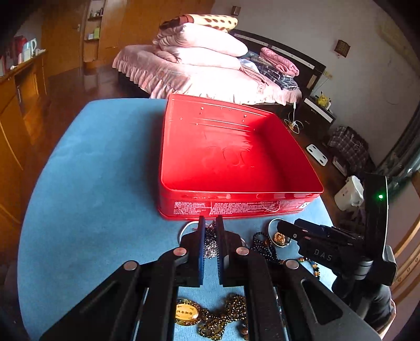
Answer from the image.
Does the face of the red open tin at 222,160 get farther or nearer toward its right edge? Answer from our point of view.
Farther.
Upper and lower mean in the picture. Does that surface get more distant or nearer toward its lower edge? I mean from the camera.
Nearer.
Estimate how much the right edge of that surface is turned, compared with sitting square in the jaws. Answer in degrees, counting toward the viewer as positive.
-14
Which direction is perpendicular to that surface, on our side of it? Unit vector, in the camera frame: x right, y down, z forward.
x=0.26, y=-0.63, z=-0.73
